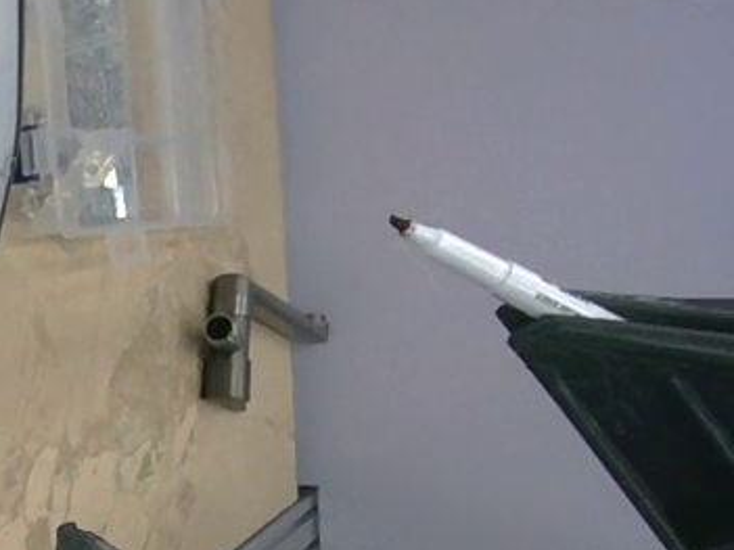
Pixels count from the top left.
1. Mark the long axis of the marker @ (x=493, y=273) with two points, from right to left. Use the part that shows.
(x=612, y=330) and (x=387, y=221)
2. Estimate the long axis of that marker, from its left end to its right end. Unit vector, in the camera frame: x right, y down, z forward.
[0.79, 0.45, 0.42]
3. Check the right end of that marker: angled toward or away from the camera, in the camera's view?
away
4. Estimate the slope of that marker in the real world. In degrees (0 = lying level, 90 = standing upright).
40°
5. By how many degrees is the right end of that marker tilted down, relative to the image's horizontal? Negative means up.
26
